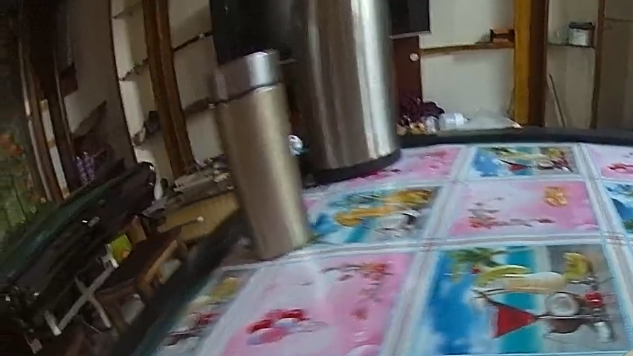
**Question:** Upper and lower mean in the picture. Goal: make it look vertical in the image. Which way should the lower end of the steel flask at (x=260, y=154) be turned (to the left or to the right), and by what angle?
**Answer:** Turn it 11 deg to the left

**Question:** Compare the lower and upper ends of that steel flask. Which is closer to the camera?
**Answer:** The upper end

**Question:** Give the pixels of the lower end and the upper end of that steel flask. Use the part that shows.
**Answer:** (x=285, y=254) and (x=246, y=54)

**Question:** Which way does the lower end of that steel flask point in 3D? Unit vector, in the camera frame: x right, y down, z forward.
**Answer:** [0.23, 0.94, 0.25]

